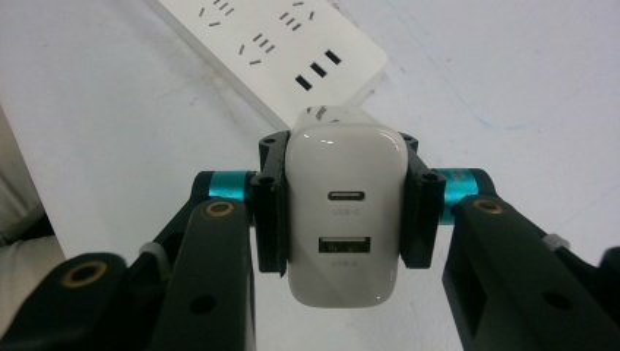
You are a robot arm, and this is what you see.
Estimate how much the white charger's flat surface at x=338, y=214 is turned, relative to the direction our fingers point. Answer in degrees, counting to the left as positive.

3

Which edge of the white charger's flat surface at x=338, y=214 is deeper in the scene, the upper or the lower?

The lower edge

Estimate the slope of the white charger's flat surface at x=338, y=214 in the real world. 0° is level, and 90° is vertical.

28°

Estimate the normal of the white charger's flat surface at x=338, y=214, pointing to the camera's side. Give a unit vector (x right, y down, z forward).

(-0.04, 0.25, -0.97)

